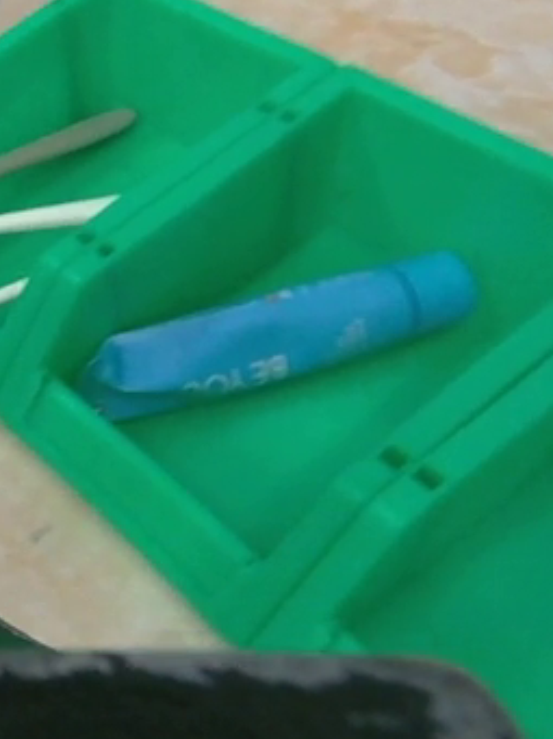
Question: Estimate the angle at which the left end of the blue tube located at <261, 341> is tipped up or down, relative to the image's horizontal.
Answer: Down by 16 deg

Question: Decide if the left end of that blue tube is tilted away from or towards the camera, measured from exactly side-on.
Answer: Towards

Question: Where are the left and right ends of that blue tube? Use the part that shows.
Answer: <79, 392> and <475, 281>

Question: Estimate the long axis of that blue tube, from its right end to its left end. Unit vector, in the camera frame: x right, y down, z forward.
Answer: (-0.90, 0.29, -0.34)

